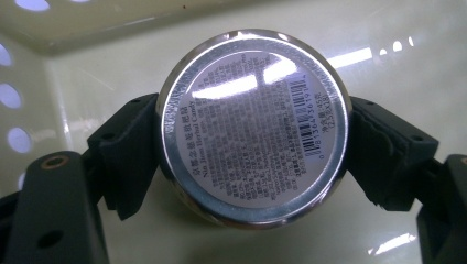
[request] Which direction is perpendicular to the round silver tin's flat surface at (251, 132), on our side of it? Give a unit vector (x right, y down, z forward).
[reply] [0.06, -0.02, -1.00]
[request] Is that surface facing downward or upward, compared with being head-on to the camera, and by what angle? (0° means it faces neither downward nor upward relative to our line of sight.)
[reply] 1 degree up
